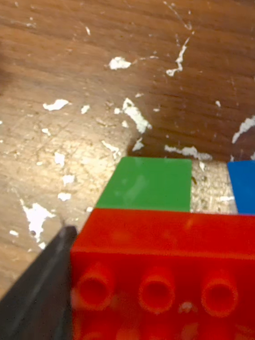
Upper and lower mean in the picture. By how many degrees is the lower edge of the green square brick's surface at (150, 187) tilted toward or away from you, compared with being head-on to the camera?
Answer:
Toward by 61°
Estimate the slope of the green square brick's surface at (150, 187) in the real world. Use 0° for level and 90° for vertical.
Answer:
89°
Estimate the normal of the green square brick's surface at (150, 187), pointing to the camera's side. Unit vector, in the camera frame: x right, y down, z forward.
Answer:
(0.00, -0.90, -0.44)
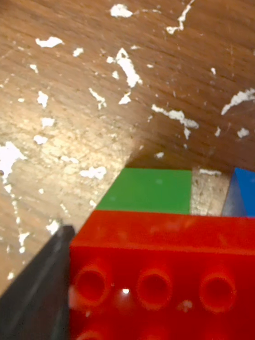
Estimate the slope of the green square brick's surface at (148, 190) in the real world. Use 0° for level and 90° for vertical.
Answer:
85°
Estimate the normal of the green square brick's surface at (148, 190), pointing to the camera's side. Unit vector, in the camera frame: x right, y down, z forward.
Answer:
(0.05, -0.94, -0.35)
